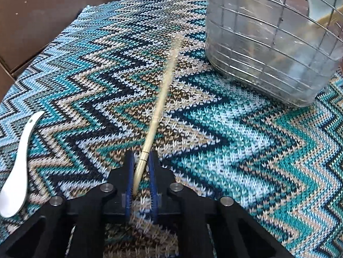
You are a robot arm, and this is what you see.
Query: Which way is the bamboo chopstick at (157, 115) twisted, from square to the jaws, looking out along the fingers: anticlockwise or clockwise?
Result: Clockwise.
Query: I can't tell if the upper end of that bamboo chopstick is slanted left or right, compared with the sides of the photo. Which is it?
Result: Right.
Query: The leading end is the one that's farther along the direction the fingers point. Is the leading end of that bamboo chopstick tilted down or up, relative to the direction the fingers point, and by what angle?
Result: 45° up.
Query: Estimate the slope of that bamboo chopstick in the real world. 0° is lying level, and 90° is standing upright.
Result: 2°.
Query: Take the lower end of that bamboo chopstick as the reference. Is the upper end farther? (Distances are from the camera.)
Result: Yes.
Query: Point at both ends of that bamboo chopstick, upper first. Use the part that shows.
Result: (180, 34) and (131, 194)
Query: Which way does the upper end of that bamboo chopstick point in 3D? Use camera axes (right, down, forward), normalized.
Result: x=0.21, y=-0.86, z=0.45
